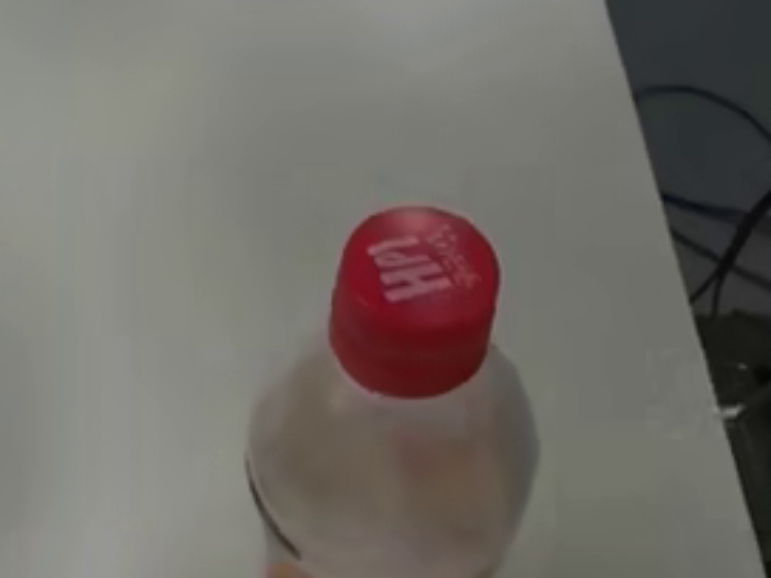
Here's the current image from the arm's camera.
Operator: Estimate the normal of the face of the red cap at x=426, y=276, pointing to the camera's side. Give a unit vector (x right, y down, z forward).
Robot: [0.09, -0.60, -0.80]
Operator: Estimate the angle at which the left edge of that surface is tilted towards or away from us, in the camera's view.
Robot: 8 degrees towards
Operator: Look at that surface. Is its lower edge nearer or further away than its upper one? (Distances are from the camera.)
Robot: nearer
